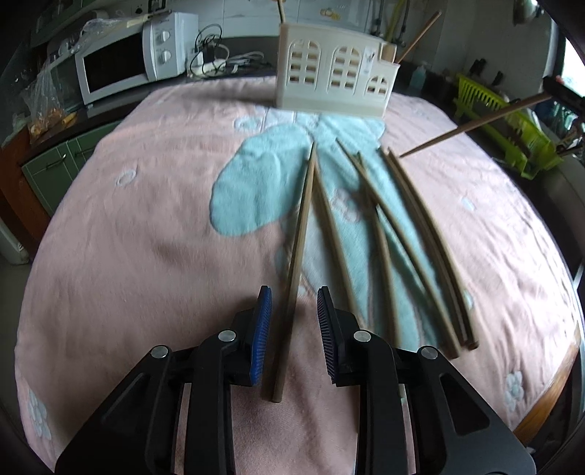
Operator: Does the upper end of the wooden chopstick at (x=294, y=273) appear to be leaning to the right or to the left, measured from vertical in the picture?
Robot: Right
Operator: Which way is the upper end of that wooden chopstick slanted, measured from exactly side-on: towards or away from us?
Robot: Away
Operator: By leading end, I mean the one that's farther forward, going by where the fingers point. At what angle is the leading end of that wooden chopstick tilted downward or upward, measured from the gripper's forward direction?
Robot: 37 deg up
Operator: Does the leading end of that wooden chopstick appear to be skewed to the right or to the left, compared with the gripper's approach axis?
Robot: Right
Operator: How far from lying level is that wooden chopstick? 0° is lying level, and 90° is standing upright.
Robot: 0 deg
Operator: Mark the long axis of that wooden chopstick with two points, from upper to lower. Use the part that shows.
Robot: (x=313, y=142) and (x=274, y=402)
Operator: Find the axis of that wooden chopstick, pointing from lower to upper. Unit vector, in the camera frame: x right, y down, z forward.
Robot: x=0.14, y=-0.79, z=0.60
